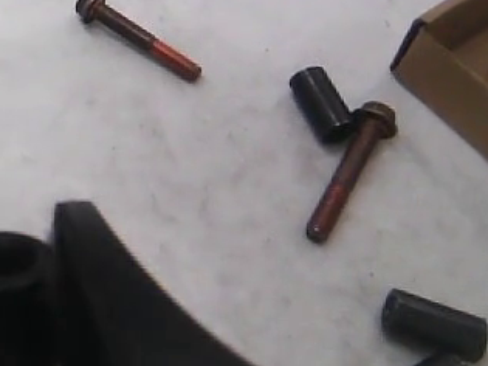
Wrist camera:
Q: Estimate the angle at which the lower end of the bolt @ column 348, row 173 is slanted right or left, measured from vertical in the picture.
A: 27° left
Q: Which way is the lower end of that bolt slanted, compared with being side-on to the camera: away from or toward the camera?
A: toward
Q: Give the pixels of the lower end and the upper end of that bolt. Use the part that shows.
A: column 313, row 241 and column 384, row 104
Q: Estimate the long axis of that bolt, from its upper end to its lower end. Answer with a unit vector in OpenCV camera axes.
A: (-0.45, 0.79, -0.42)
